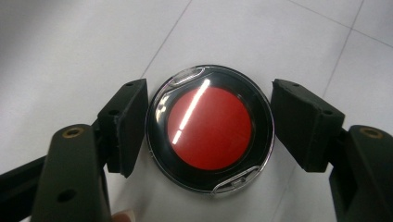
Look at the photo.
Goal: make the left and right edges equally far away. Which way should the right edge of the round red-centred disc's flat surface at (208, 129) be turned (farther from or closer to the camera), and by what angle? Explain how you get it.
Normal (right, down, forward): (0.02, -0.23, -0.97)
Result: turn it closer to the camera by 4 degrees
